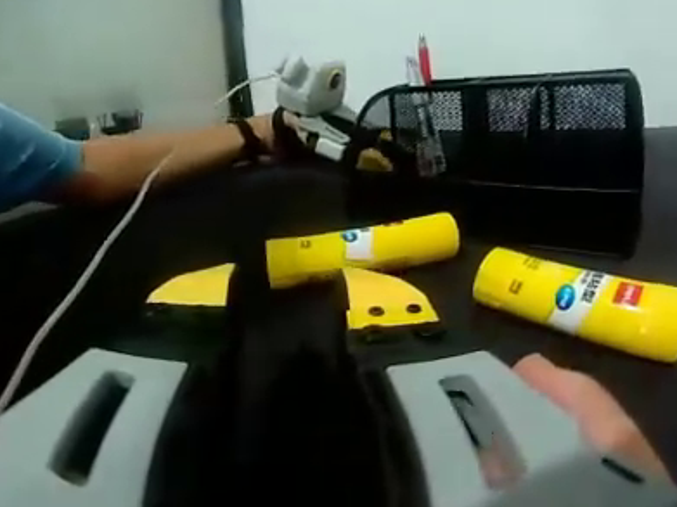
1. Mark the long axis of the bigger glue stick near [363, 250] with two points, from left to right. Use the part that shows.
[267, 261] and [458, 232]
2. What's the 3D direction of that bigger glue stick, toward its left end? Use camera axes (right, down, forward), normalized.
[-0.99, 0.12, -0.12]
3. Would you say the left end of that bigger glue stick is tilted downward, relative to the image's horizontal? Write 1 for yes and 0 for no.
1
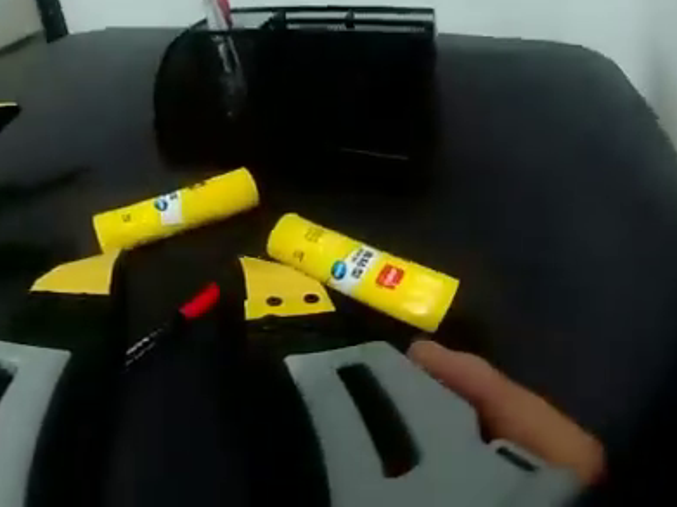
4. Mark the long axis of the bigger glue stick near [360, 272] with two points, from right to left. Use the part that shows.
[447, 309] and [273, 229]
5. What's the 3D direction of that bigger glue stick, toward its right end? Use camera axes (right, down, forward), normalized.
[0.86, 0.43, -0.29]
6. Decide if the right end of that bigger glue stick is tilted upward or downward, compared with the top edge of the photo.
down
